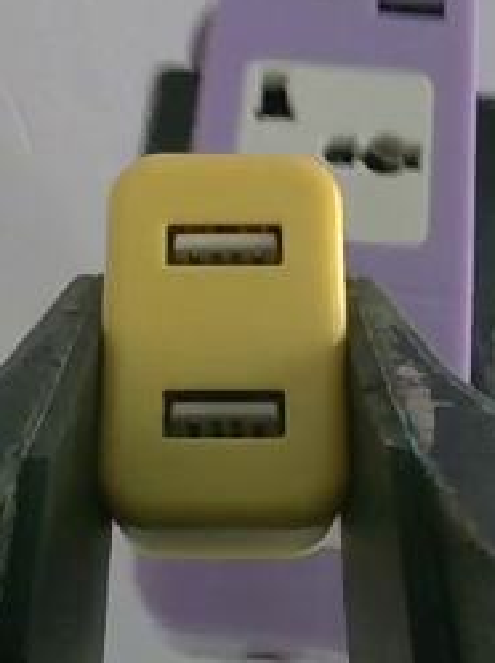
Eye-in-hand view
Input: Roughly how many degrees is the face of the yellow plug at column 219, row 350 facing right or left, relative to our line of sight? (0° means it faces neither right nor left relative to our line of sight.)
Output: left by 1 degree
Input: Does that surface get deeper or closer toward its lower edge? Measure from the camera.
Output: closer
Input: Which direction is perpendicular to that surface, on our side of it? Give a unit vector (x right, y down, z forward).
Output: x=0.01, y=-0.22, z=-0.97
